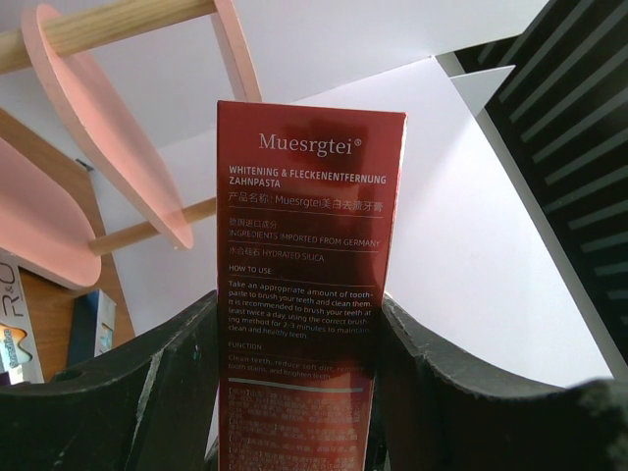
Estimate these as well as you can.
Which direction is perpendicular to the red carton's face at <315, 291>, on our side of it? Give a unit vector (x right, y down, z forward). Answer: [-0.01, 0.23, -0.97]
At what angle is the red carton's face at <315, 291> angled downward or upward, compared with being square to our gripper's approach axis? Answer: 34° up.
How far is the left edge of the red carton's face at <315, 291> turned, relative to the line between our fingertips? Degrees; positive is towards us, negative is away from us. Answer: -1
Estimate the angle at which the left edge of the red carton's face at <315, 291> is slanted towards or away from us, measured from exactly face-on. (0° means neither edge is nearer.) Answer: 1° away.
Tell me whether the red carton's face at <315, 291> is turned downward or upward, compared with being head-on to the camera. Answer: Down.
